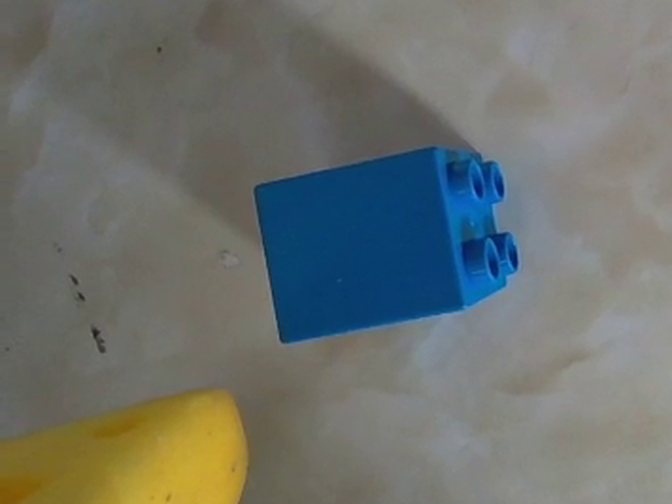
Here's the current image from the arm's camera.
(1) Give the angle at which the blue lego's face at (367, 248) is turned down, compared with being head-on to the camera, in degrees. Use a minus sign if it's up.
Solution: 5
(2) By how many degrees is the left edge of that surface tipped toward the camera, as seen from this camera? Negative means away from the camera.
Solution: -24
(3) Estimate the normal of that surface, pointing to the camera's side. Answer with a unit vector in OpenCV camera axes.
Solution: [-0.44, 0.08, -0.89]
